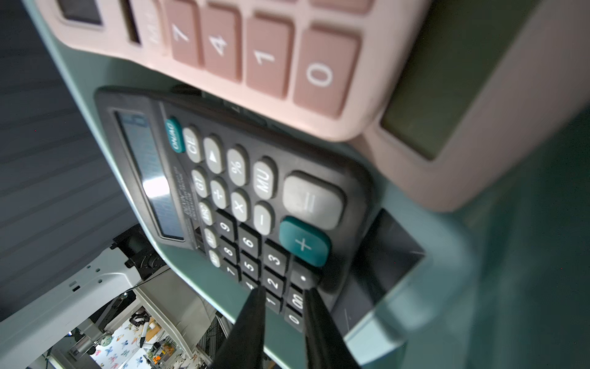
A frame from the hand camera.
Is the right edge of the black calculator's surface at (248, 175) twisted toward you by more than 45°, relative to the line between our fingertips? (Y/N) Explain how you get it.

Normal (right, down, forward): x=-0.45, y=0.45, z=-0.78
Line between the fingertips: x=1.00, y=0.01, z=0.04
Result: N

